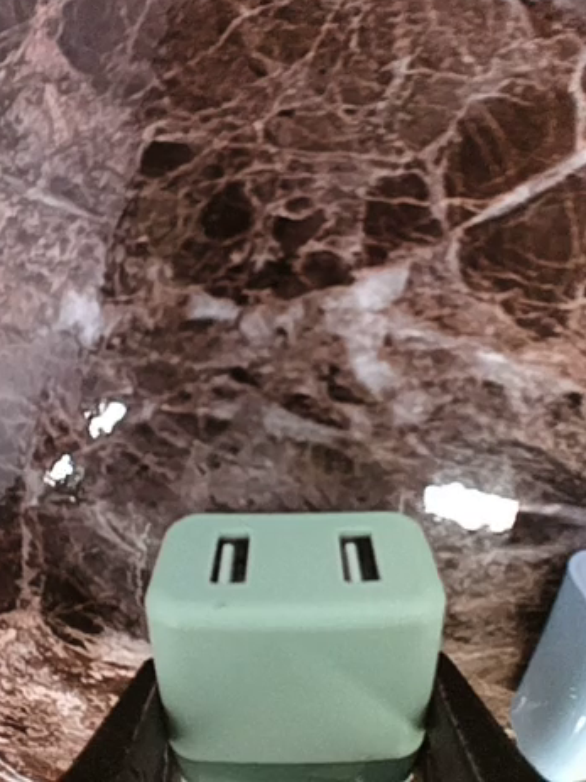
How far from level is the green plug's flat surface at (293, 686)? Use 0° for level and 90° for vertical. 4°
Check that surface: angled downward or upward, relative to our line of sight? Down
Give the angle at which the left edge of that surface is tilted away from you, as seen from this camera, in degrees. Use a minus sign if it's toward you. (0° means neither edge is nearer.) -2
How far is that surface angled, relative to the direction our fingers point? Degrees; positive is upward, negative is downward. 9
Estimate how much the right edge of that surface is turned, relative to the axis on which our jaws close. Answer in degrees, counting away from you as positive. 2
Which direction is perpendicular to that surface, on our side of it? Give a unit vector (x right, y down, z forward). x=0.03, y=0.28, z=-0.96
